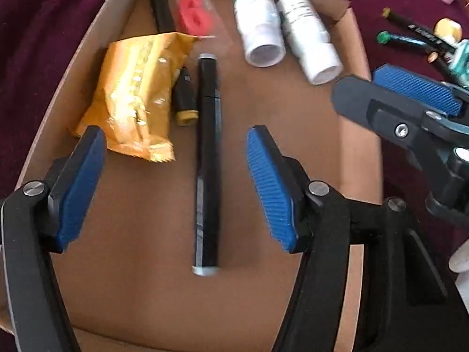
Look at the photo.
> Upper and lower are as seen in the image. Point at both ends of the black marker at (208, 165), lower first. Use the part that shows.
(205, 275) and (207, 53)
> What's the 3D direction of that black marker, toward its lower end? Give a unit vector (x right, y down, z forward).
[0.03, 0.98, -0.20]
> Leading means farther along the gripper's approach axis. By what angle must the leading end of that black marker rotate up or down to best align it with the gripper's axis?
Turn it 40 degrees down.
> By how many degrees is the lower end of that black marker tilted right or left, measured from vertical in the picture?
1 degree left.
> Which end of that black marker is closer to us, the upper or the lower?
Lower.
